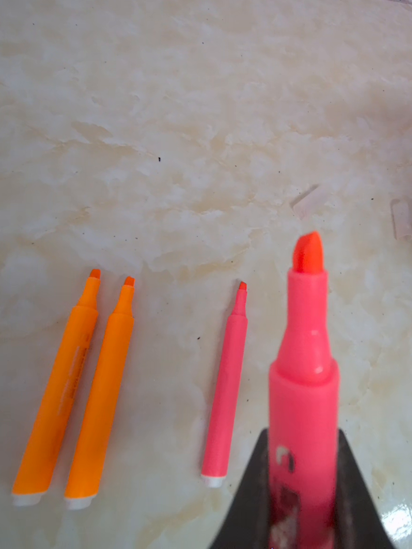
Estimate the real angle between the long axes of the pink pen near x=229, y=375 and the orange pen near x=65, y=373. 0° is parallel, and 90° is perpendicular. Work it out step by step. Ends: upper x=243, y=282; lower x=211, y=487
Axis, lower to upper (right, down, forward): x=0.19, y=-0.92, z=0.34
Other ends: upper x=97, y=269; lower x=25, y=505
Other axis, lower to upper: x=0.15, y=-0.92, z=0.36
Result: 3°
